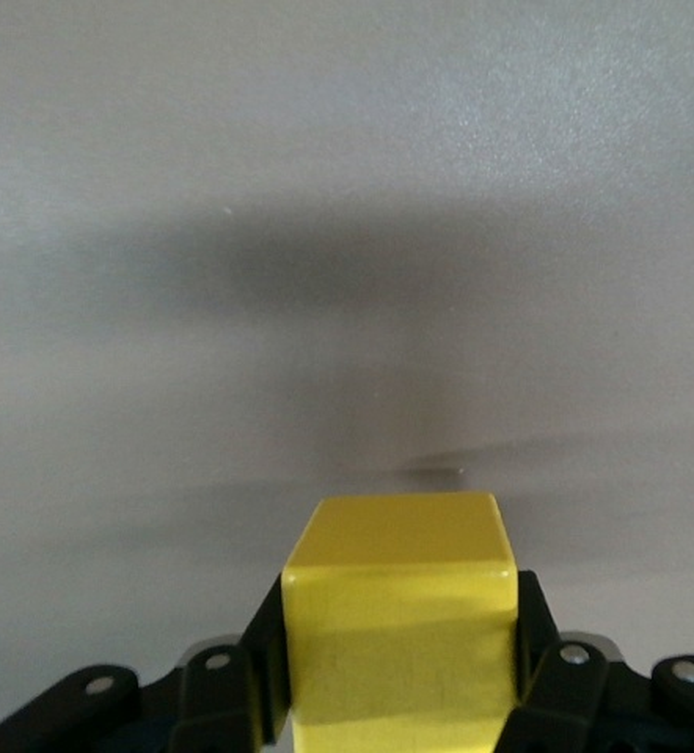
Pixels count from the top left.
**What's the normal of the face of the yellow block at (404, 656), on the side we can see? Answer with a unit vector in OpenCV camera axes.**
(-0.16, 0.11, -0.98)

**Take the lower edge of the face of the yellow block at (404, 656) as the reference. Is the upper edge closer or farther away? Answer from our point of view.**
closer

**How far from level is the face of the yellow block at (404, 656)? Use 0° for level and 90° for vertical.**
11°

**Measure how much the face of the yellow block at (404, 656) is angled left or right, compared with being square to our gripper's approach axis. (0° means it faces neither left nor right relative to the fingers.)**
0°

